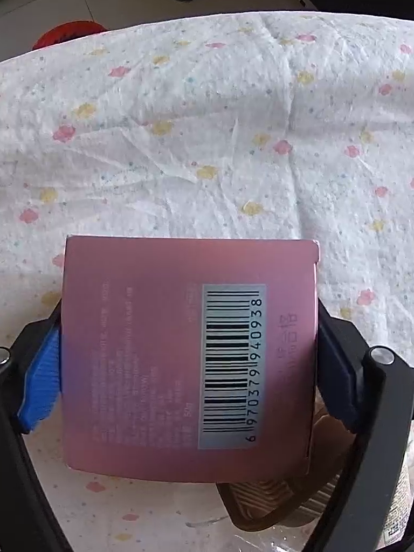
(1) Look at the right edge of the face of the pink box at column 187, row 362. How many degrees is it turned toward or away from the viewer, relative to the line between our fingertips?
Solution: Toward by 3 degrees.
